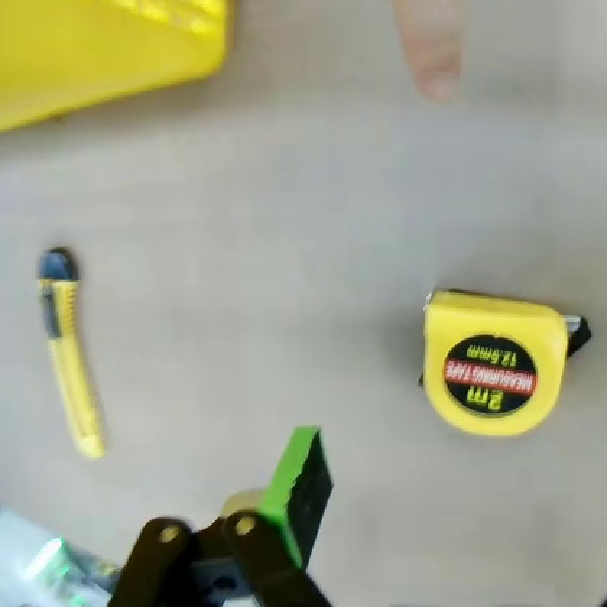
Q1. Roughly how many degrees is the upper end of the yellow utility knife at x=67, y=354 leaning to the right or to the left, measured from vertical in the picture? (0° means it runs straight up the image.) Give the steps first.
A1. Ends: upper x=50, y=248; lower x=95, y=457
Result: 12° to the left

